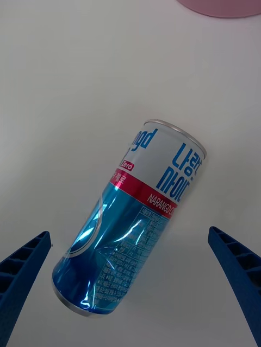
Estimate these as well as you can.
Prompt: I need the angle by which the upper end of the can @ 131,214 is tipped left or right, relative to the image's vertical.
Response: right by 29°

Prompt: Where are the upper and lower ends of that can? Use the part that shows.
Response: 179,127 and 76,313

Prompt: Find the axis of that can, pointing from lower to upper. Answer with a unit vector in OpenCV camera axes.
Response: (0.48, -0.88, 0.02)

